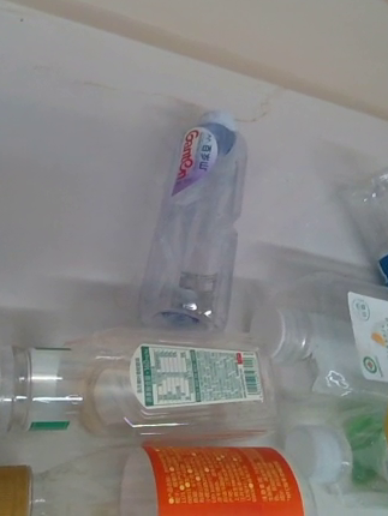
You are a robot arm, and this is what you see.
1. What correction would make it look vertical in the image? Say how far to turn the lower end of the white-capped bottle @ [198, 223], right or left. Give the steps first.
Ends: lower [176, 332]; upper [220, 112]
Result: Turn it right by 11°
